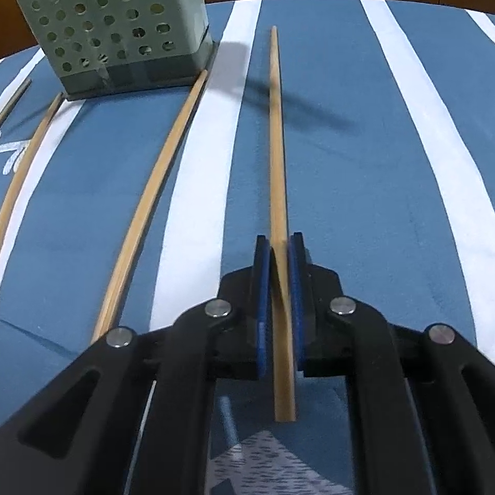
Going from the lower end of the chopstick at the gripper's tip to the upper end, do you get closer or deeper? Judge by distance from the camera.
deeper

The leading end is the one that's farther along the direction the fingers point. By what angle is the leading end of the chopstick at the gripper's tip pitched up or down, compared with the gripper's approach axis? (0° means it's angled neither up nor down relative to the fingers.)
up by 35°

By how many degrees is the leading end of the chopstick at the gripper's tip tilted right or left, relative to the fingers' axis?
left by 2°

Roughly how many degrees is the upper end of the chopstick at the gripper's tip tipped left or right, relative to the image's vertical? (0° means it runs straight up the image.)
left by 2°

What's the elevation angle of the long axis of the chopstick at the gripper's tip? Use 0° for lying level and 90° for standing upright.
1°

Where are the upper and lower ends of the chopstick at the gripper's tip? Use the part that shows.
x=273, y=26 and x=285, y=421

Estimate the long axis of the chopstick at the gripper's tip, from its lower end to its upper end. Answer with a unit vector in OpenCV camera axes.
x=0.03, y=-0.90, z=0.44

